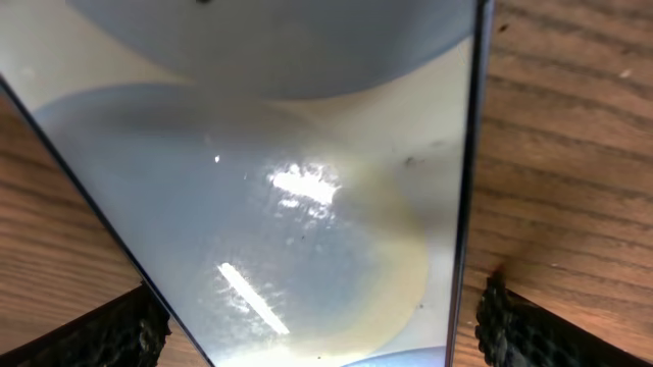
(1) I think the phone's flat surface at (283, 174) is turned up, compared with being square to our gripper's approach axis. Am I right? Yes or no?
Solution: no
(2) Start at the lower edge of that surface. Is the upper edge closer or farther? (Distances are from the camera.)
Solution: closer
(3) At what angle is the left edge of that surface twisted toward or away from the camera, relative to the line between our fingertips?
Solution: 0°
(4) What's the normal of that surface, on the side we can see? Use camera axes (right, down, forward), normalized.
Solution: [-0.01, 0.57, -0.82]
